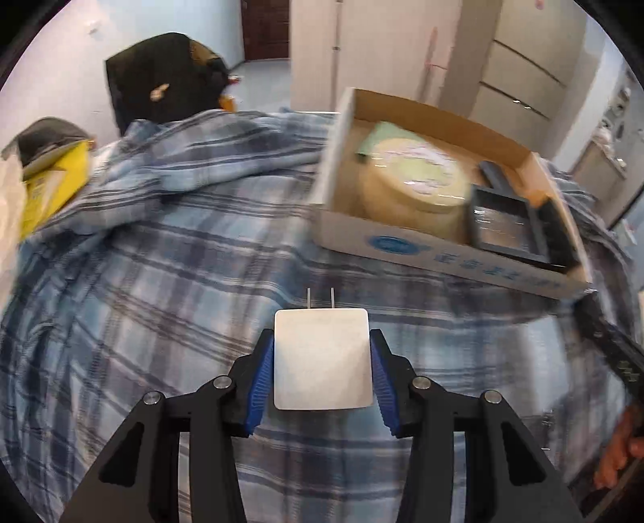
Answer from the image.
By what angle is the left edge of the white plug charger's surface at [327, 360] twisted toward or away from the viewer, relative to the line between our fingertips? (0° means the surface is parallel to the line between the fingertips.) Away by 1°.
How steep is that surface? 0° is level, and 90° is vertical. 6°.
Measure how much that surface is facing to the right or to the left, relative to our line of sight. Right by 1°.
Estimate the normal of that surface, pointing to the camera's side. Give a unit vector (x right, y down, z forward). x=-0.01, y=-0.45, z=-0.89
